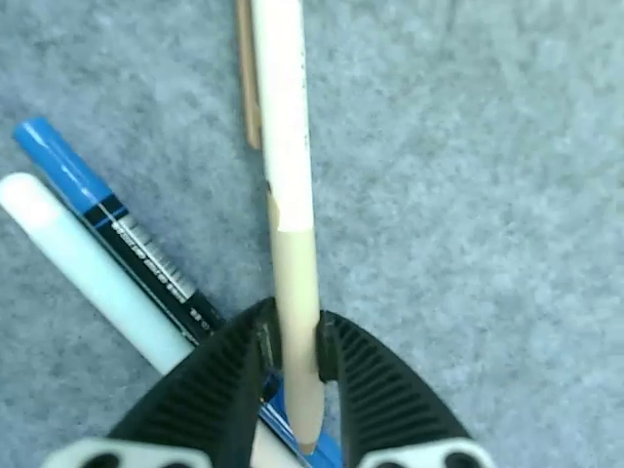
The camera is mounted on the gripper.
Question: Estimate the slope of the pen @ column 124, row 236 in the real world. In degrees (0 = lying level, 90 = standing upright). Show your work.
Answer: Ends: upper column 23, row 121; lower column 211, row 334
Axis, lower to upper (right, down, forward): x=-0.55, y=-0.78, z=-0.30
Up: x=0.00, y=0.35, z=-0.94
Result: 1 degree.

